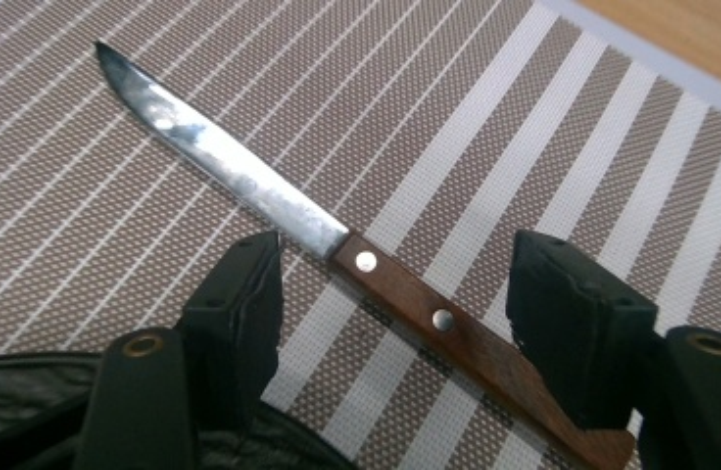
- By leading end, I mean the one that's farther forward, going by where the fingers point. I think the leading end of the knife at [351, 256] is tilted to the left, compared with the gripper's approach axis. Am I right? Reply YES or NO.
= YES
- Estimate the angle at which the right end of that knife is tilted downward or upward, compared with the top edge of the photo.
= Down by 38°.
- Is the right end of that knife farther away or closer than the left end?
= Closer.
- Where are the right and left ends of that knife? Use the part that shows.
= [622, 468] and [90, 51]
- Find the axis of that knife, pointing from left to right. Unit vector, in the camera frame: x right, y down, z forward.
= x=0.78, y=0.60, z=-0.15
